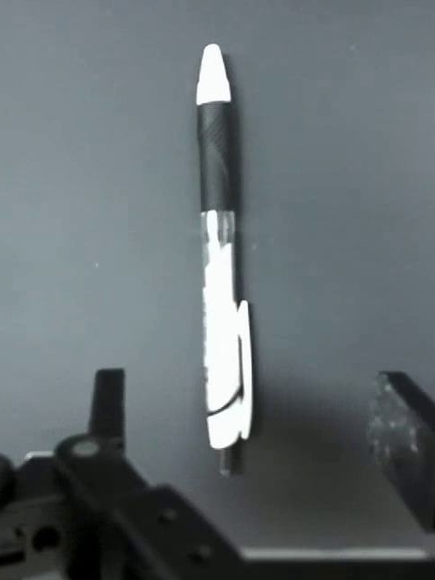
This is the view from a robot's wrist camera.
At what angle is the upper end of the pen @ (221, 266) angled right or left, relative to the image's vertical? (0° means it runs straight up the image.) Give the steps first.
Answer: Ends: upper (211, 44); lower (231, 475)
Result: left by 3°
